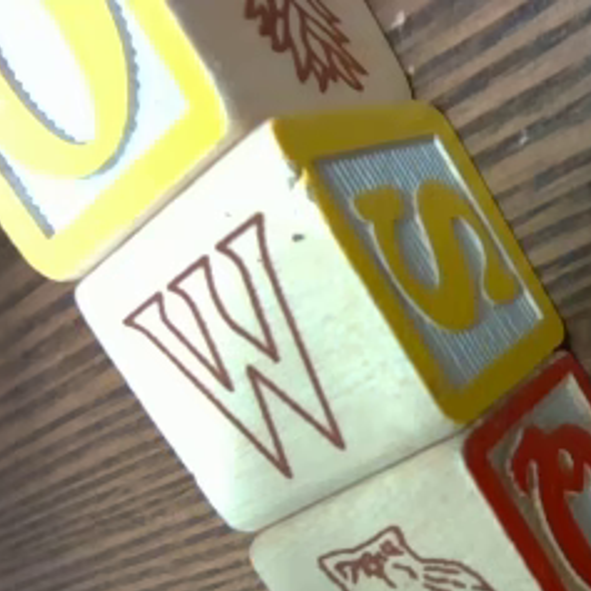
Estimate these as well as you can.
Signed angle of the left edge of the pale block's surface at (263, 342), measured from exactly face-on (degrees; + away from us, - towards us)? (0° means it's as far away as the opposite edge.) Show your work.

Normal (right, down, forward): [-0.54, 0.24, -0.81]
Result: 36

